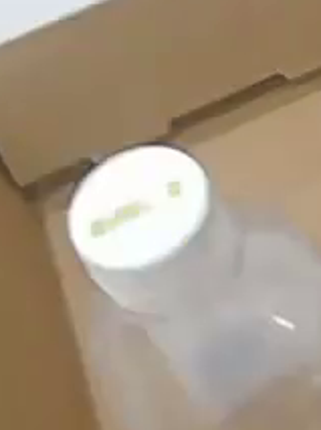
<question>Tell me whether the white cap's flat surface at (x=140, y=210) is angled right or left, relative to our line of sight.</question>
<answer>left</answer>
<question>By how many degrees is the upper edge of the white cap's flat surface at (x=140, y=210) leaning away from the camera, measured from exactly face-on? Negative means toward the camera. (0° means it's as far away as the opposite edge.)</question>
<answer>31</answer>
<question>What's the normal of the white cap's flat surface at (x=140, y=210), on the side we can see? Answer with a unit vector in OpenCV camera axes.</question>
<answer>[-0.30, -0.48, -0.83]</answer>
